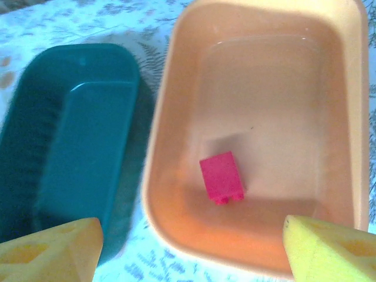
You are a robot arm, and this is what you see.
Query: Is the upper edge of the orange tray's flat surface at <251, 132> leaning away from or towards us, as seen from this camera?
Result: away
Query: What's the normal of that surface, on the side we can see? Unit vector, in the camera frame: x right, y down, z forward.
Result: (-0.28, -0.22, -0.93)
